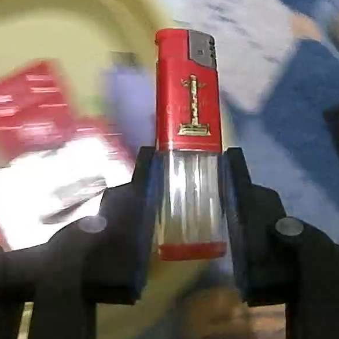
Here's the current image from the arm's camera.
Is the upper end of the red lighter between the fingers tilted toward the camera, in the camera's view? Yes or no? No.
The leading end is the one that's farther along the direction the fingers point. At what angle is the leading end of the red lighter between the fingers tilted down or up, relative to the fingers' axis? Up by 51°.
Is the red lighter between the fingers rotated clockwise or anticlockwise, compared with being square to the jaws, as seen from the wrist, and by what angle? Anticlockwise by 1°.
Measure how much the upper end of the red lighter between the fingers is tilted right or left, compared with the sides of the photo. Left by 1°.
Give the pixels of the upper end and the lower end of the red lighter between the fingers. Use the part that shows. <187, 28> and <193, 260>
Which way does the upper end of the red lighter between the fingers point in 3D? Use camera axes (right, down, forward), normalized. x=-0.01, y=-0.99, z=0.14
